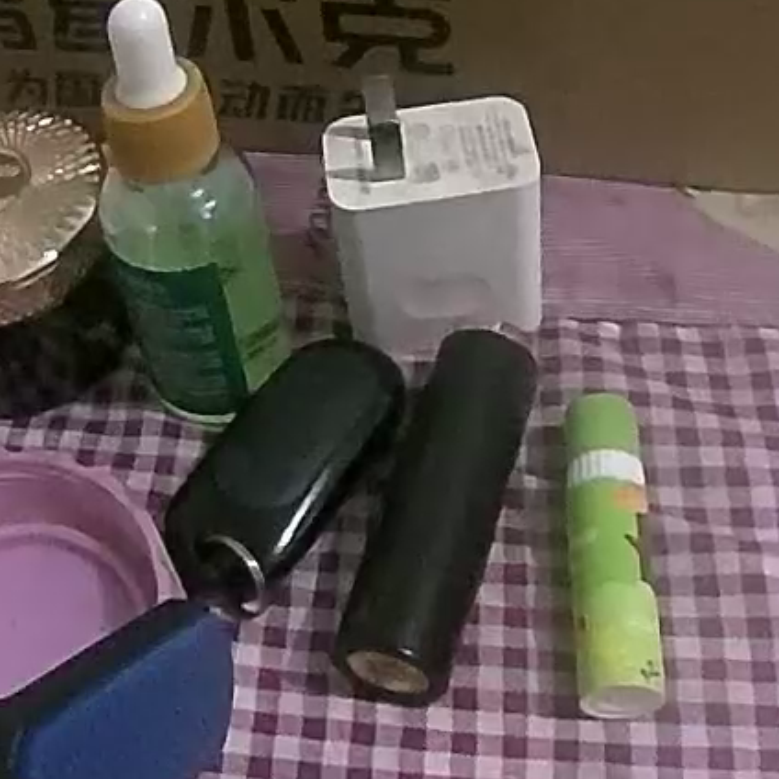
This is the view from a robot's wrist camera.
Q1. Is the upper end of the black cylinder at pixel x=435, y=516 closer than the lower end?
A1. no

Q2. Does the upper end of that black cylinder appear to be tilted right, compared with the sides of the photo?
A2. yes

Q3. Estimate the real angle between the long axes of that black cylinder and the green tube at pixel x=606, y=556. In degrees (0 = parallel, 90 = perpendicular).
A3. 15 degrees

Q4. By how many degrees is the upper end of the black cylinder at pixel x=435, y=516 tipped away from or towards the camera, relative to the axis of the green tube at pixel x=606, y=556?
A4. 3 degrees towards

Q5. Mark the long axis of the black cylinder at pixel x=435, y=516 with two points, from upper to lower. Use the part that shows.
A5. x=497, y=332 and x=376, y=701

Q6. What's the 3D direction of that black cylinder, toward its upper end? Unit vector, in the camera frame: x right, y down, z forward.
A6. [0.30, -0.77, 0.57]

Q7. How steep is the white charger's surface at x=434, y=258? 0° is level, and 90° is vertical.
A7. 89 degrees

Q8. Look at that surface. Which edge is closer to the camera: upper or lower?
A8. upper

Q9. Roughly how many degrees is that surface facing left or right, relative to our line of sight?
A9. 9 degrees right

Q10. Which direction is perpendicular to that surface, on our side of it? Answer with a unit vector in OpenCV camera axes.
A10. [0.09, 0.76, -0.64]

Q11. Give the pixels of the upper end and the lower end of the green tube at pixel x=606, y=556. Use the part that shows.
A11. x=593, y=393 and x=620, y=719

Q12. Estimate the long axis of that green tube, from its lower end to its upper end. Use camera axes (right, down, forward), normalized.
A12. [0.04, -0.78, 0.62]

